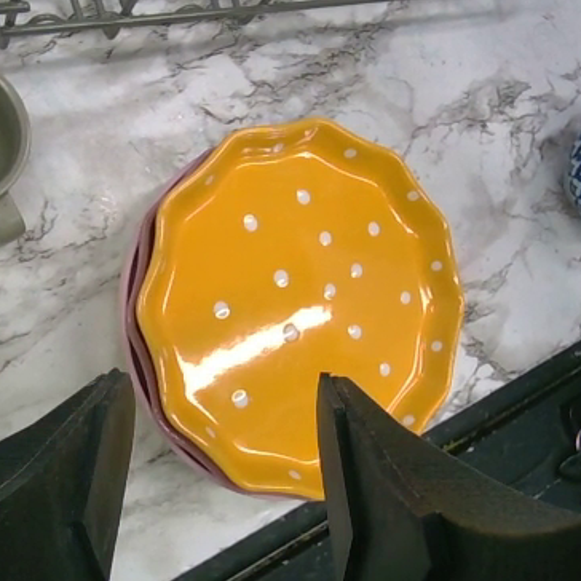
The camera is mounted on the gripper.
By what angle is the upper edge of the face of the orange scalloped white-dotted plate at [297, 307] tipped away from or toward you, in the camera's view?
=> away by 1°
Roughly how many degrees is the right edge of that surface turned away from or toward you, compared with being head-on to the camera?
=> away by 32°
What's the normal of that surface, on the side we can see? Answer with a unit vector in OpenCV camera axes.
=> x=0.51, y=-0.05, z=-0.86
